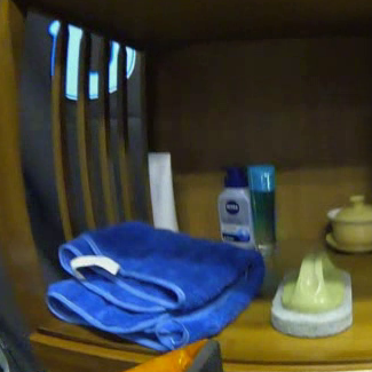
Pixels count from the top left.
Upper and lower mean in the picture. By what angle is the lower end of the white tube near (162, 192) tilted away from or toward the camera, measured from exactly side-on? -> Away from the camera by 7 degrees
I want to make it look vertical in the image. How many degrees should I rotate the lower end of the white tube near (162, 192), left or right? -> Turn it left by 6 degrees
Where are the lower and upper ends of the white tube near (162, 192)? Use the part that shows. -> (166, 232) and (158, 152)
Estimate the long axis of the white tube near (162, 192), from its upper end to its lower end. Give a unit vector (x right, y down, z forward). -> x=0.08, y=0.99, z=0.11
